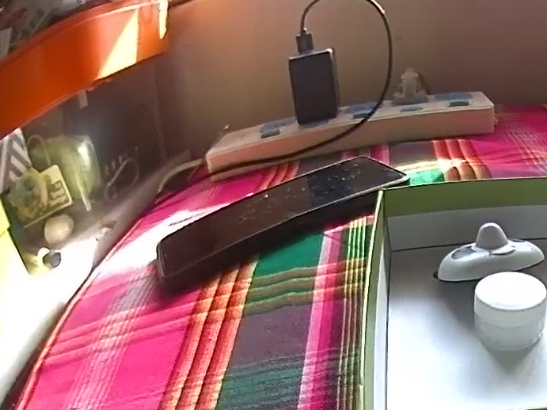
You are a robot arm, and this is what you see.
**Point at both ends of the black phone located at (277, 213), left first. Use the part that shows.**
(156, 273) and (404, 166)

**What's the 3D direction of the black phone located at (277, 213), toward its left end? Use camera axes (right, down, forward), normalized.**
(-0.92, 0.35, -0.19)

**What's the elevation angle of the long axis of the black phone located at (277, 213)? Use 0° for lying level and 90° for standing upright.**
0 degrees

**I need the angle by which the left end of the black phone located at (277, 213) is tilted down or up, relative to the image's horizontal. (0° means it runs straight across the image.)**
23 degrees down

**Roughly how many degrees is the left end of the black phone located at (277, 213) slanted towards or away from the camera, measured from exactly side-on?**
12 degrees towards

